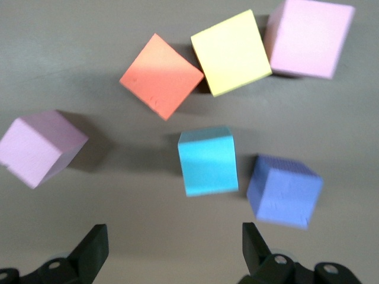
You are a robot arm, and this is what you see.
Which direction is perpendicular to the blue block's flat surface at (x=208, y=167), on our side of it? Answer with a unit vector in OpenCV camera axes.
[-0.06, 0.25, -0.97]
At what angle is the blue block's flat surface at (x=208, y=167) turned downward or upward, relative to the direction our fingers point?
8° down
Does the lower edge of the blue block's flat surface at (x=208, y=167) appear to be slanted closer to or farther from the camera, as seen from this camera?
farther
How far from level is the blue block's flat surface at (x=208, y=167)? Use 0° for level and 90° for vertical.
1°
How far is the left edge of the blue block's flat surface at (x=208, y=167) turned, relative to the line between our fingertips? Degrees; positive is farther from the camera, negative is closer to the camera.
4
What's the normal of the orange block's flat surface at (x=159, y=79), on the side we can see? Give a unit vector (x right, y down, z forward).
[-0.08, 0.26, -0.96]
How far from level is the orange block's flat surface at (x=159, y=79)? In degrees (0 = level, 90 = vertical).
0°
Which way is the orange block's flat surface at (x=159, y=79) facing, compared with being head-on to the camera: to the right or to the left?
left
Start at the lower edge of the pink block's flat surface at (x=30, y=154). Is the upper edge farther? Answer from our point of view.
no
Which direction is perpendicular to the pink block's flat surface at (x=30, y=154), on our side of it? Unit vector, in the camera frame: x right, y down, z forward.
[-0.06, 0.25, -0.97]
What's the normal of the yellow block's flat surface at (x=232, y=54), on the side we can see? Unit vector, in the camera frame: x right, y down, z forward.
[-0.10, 0.28, -0.95]
